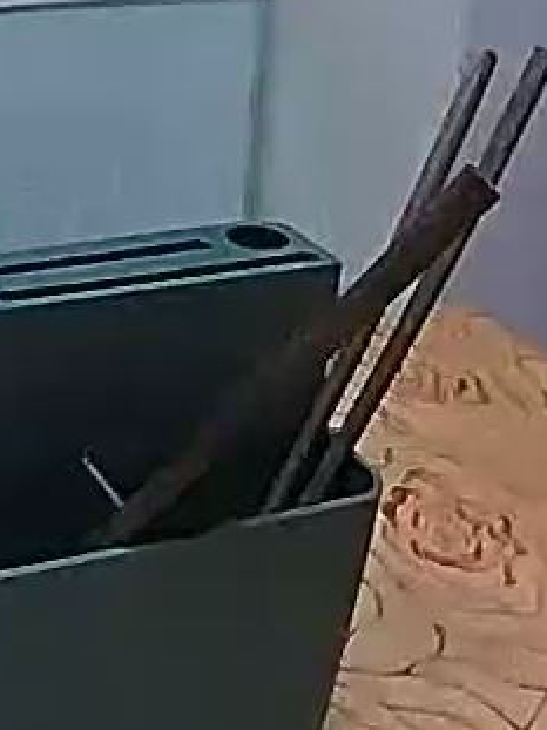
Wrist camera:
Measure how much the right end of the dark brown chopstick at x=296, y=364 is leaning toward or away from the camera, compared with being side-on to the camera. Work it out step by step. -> Ends: right x=487, y=179; left x=98, y=542
Axis, left to right (right, down, forward): (0.72, -0.66, -0.22)
Result: Toward by 12°
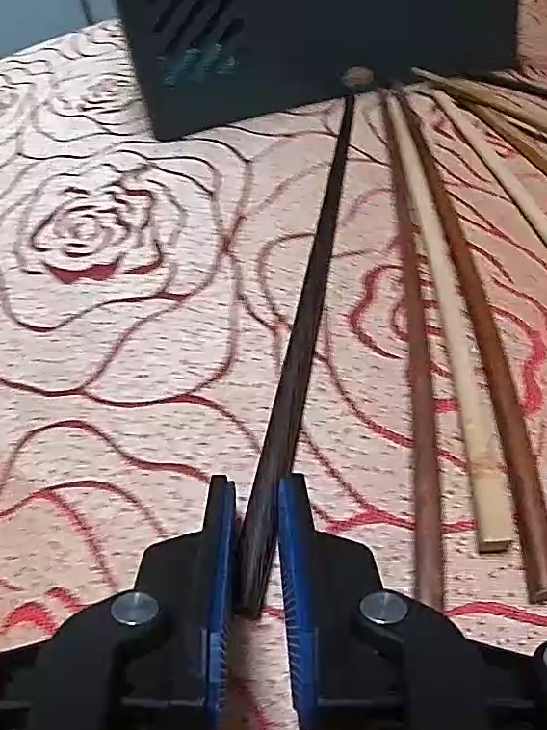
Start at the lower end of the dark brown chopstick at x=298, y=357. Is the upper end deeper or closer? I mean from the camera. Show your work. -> Ends: upper x=352, y=97; lower x=237, y=615
Axis, lower to upper (right, down, forward): (0.19, -0.75, 0.63)
Result: Deeper
